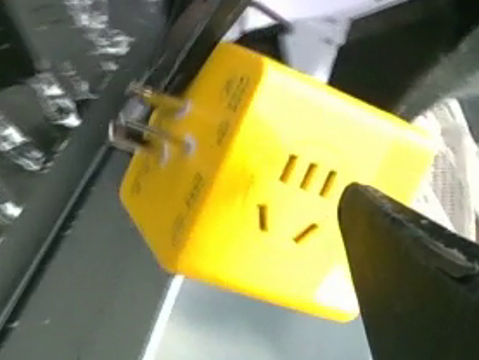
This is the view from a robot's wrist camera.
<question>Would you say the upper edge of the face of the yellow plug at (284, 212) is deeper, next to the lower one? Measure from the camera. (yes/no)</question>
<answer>no</answer>
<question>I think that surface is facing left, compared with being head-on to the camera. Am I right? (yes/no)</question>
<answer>no</answer>
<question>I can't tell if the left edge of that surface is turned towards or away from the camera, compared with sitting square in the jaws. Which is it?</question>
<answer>towards the camera</answer>
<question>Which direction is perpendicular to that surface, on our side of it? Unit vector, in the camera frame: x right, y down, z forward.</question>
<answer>[0.39, 0.32, -0.87]</answer>
